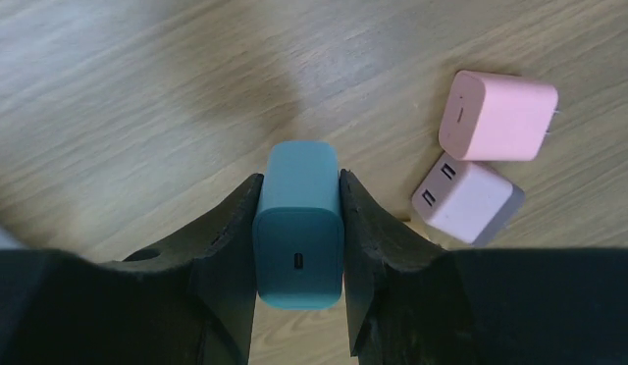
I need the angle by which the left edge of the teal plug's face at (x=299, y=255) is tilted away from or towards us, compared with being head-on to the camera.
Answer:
5 degrees away
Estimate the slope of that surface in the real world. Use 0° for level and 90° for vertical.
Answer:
16 degrees
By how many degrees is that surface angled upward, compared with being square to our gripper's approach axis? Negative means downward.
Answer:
29
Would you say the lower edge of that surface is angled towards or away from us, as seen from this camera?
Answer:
Away
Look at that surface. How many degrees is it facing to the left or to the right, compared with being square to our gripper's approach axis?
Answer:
2 degrees left
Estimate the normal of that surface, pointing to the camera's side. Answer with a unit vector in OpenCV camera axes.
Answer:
[-0.04, 0.47, -0.88]
